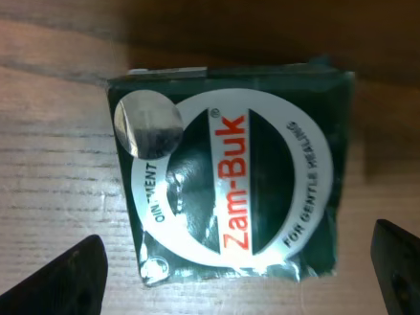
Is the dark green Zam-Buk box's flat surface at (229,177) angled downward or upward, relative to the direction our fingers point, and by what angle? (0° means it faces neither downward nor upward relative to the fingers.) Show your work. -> Normal (right, down, forward): [-0.05, 0.31, -0.95]
Fingers: [0.06, -0.46, 0.88]
Result: 9 degrees up
